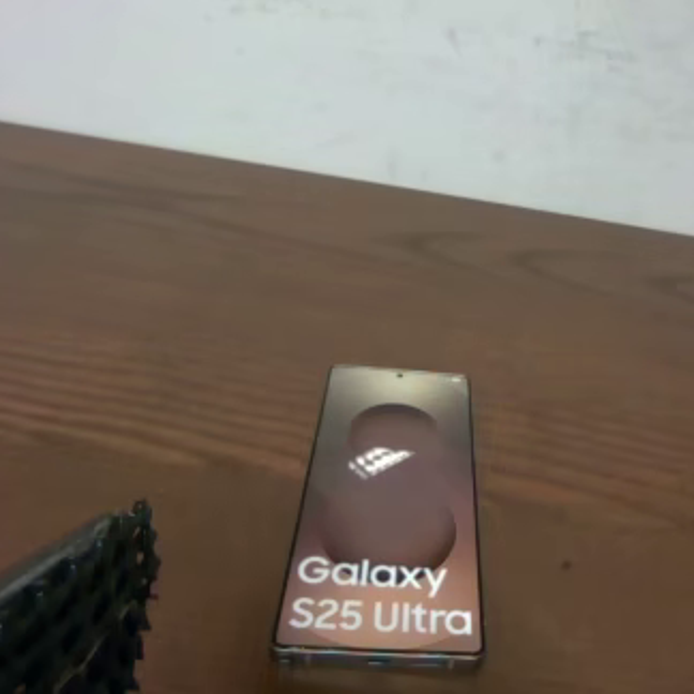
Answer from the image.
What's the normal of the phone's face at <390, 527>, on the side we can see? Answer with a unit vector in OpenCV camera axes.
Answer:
x=0.05, y=-0.80, z=-0.60
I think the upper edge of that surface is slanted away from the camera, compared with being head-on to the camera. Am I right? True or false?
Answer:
True
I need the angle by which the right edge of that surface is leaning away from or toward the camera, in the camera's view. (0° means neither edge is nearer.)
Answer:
6 degrees away
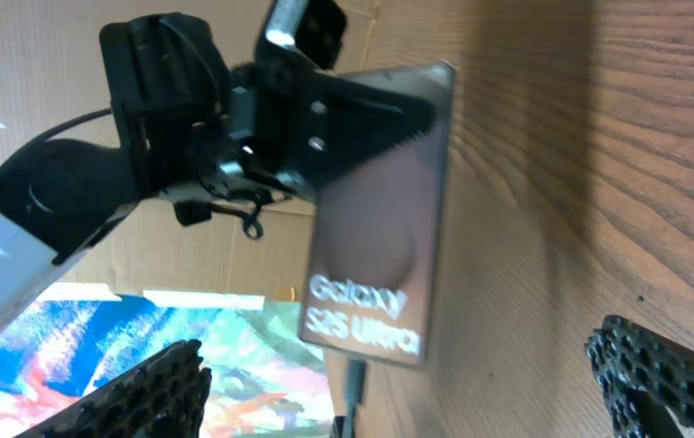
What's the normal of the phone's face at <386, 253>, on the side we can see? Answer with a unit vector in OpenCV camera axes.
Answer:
x=-0.51, y=-0.12, z=-0.86
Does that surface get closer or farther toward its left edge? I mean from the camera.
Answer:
Farther
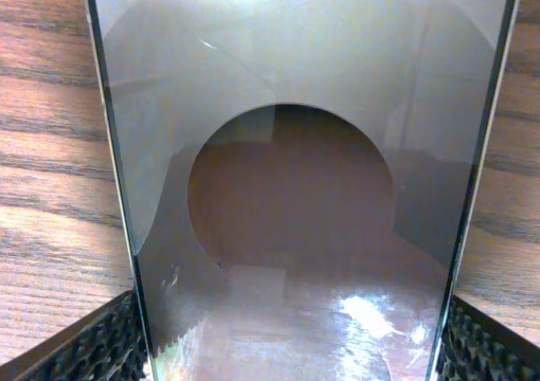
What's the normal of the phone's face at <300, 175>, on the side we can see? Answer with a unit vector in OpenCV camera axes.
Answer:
x=-0.11, y=0.37, z=-0.92
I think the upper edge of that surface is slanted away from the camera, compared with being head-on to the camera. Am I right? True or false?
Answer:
False
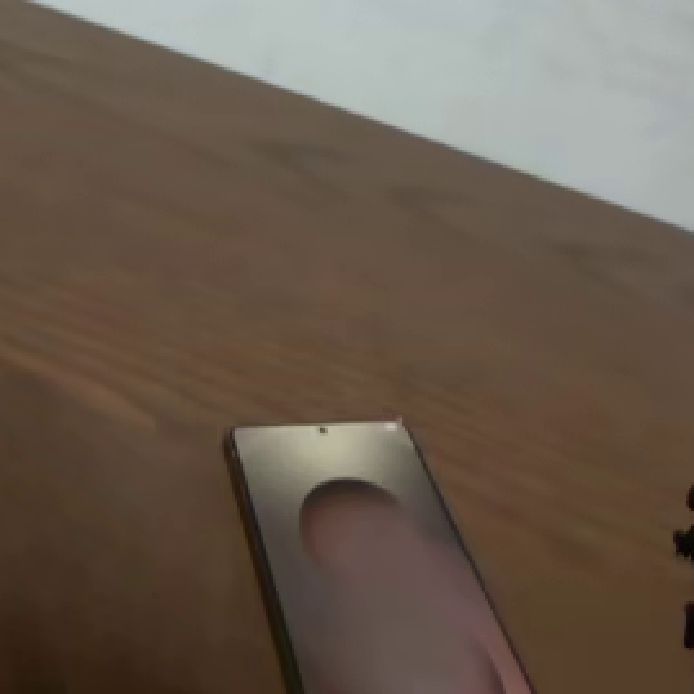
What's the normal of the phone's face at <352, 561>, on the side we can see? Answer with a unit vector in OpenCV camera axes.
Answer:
x=0.31, y=-0.72, z=-0.62
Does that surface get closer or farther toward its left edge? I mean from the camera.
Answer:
Closer
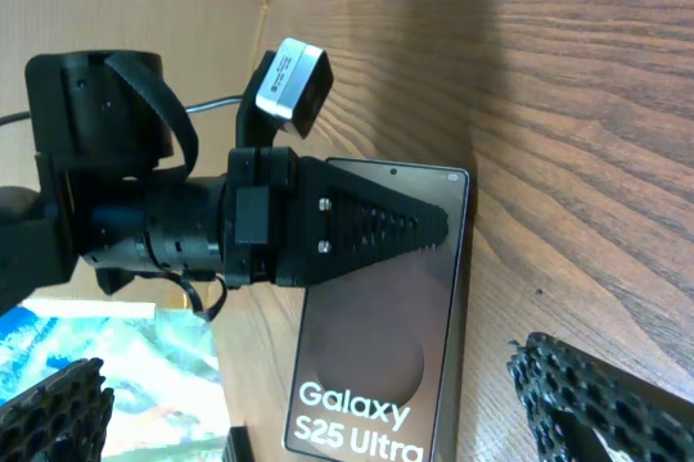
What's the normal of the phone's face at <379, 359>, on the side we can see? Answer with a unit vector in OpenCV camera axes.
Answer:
x=-0.12, y=-0.07, z=-0.99
